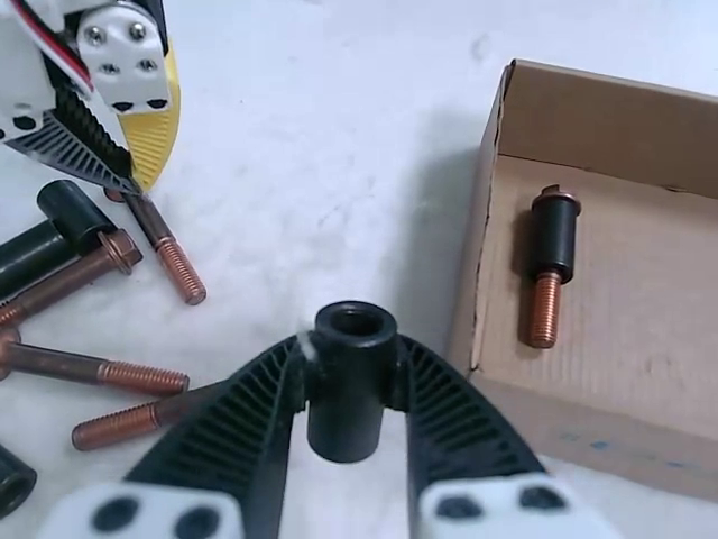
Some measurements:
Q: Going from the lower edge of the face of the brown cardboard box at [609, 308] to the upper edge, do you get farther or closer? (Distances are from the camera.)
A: farther
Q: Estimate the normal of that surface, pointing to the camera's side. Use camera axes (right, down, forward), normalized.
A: (0.04, -0.52, -0.85)
